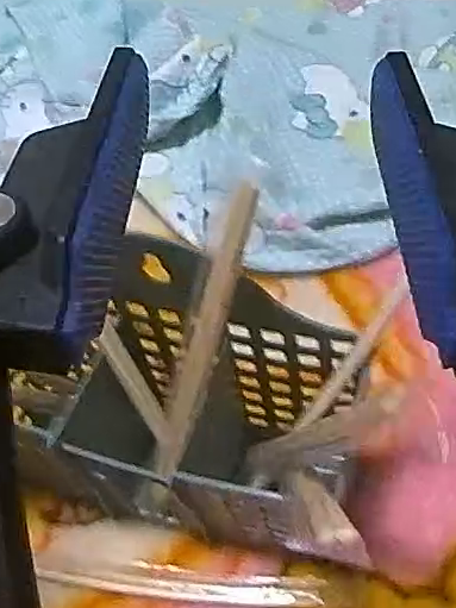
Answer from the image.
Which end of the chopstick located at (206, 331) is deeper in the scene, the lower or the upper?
the lower end

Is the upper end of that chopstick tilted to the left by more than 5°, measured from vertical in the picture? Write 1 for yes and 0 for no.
0

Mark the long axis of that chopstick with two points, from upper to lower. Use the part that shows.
(248, 180) and (163, 480)

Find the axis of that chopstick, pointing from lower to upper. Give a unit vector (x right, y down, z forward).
x=0.21, y=-0.77, z=-0.61

